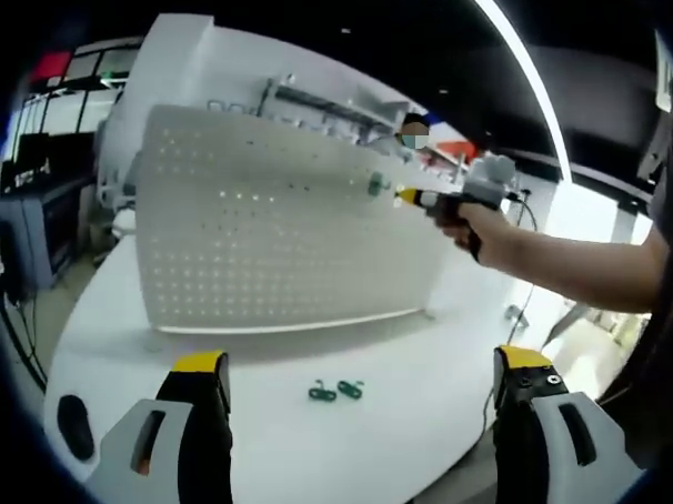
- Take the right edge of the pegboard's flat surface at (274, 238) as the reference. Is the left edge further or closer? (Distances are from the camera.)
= closer
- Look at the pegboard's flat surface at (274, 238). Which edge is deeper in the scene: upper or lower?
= lower
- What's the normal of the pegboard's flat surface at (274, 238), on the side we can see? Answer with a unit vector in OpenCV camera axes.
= [0.45, 0.40, -0.80]
